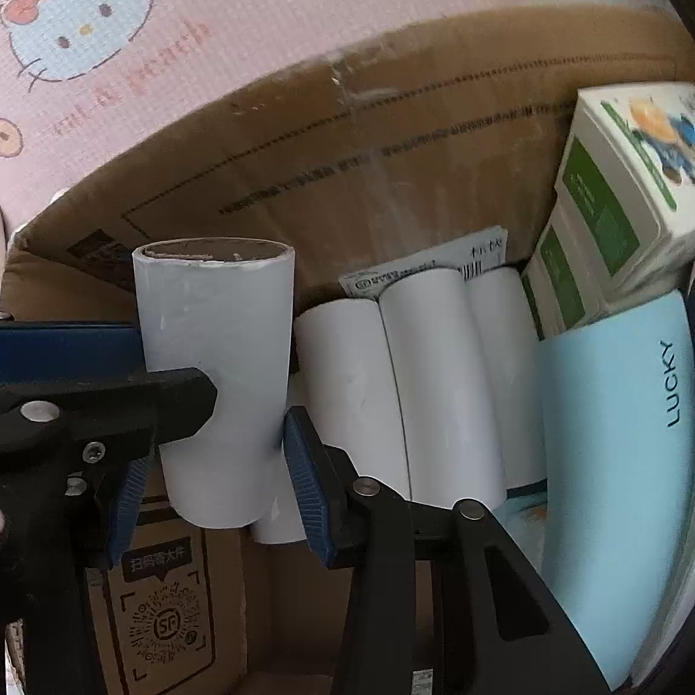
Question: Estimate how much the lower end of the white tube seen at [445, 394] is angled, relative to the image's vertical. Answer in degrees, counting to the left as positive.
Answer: -11

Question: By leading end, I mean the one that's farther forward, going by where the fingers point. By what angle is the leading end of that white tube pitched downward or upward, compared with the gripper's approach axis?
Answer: up by 52 degrees

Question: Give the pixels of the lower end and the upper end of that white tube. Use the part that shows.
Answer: [462, 516] and [413, 274]

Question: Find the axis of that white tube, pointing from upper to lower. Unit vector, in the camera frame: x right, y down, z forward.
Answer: x=0.20, y=0.94, z=-0.26

